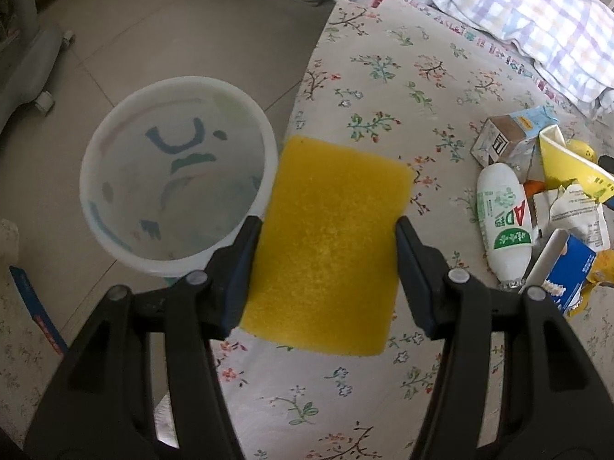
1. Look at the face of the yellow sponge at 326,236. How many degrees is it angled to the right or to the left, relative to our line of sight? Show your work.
Normal (right, down, forward): x=0.05, y=-0.14, z=-0.99
Result: to the right by 7 degrees
